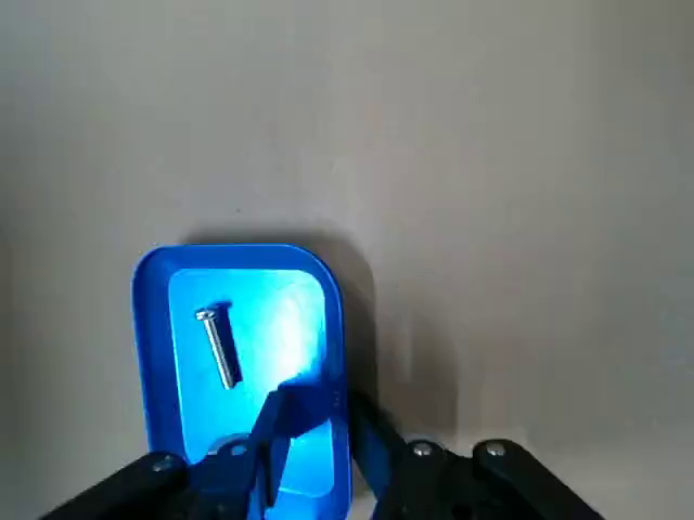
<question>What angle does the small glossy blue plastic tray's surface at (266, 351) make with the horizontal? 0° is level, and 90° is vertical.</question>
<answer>1°.</answer>
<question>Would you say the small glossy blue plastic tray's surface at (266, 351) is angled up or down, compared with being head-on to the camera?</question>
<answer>Down.</answer>
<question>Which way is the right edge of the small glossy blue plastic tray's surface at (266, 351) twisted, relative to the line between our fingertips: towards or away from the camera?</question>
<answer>Towards the camera.</answer>
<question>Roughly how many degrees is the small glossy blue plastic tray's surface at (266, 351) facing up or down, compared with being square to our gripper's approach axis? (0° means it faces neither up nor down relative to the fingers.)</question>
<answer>1° down.</answer>
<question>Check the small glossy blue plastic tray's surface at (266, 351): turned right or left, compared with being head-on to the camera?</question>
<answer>Left.</answer>
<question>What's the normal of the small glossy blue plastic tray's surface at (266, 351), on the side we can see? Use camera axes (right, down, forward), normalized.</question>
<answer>[-0.33, 0.13, -0.93]</answer>
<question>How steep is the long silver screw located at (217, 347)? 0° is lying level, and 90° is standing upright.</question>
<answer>4°.</answer>
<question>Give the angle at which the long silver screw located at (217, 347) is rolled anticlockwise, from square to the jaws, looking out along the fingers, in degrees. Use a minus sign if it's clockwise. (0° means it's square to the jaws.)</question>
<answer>12</answer>
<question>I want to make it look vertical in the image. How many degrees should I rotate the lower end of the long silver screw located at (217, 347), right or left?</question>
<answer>Turn it 16° left.</answer>
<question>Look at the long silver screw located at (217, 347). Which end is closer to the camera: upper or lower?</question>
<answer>The upper end.</answer>
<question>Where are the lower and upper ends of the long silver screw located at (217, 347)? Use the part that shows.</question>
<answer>(229, 388) and (206, 308)</answer>
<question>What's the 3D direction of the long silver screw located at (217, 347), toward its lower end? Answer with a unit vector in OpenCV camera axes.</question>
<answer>[0.22, 0.97, 0.14]</answer>
